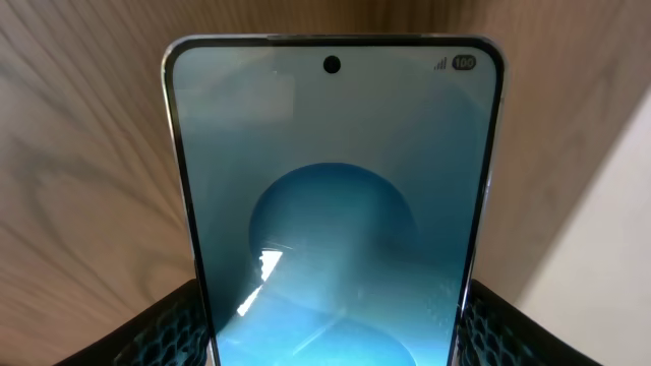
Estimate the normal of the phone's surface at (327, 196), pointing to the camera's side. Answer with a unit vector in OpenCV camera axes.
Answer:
(-0.03, 0.33, -0.95)
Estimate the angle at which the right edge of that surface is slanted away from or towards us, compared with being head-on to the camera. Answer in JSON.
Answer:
{"direction": "towards", "degrees": 2}
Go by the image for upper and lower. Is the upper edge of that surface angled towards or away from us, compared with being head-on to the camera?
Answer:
Towards.
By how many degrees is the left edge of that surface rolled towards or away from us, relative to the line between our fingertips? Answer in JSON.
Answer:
{"direction": "away", "degrees": 1}
